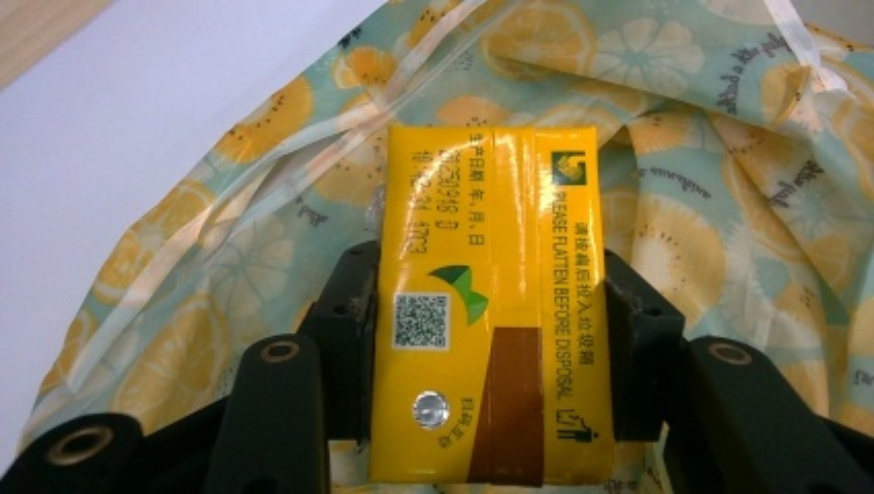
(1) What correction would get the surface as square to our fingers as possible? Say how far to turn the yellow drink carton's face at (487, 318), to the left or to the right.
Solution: Turn it to the right by 1 degree.
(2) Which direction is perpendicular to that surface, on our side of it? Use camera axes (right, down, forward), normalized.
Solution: x=-0.02, y=-0.27, z=-0.96
